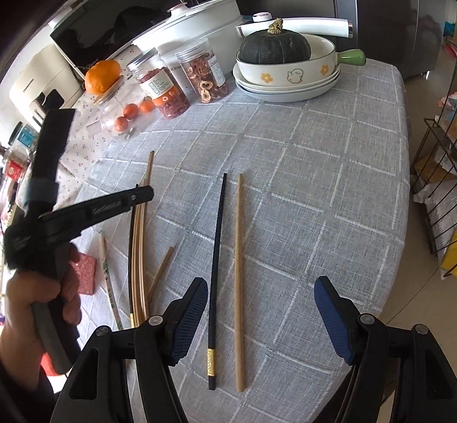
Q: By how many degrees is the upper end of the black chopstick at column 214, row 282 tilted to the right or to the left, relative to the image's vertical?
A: To the right by 3°.
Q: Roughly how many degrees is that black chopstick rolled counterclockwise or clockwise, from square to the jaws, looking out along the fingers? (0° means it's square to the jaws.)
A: Clockwise by 2°.
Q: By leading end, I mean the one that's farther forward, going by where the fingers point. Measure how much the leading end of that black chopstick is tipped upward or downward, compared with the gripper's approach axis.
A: Upward by 57°.
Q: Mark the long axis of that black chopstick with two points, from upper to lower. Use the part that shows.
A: column 225, row 172 and column 212, row 390
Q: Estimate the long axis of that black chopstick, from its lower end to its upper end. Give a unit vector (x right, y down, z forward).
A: (0.09, -0.92, 0.39)
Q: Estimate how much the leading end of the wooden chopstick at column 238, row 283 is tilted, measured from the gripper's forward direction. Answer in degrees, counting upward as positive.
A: 57
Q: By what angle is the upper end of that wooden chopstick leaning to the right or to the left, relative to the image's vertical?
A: 0°.
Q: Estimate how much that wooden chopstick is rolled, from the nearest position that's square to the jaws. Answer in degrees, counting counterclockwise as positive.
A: 1
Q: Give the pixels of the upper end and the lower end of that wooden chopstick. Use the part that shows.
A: column 240, row 173 and column 241, row 391
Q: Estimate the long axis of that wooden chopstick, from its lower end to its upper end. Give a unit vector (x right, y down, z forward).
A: (0.04, -0.92, 0.39)
